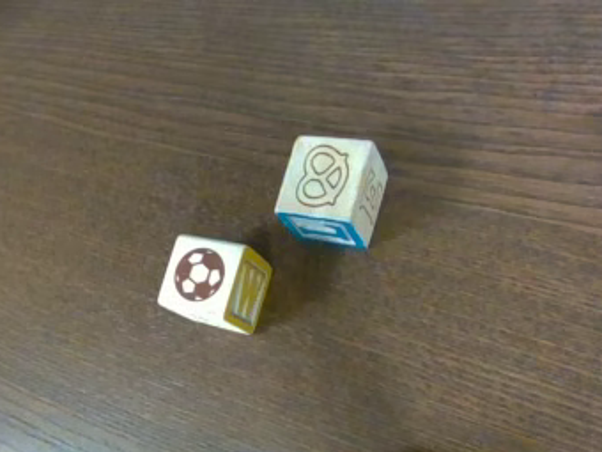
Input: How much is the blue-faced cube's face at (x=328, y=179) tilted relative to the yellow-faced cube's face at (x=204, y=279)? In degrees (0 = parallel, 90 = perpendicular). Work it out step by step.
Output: Normal (right, down, forward): (-0.31, -0.35, -0.88)
Other normal: (-0.31, -0.34, -0.89)
Result: 1°.
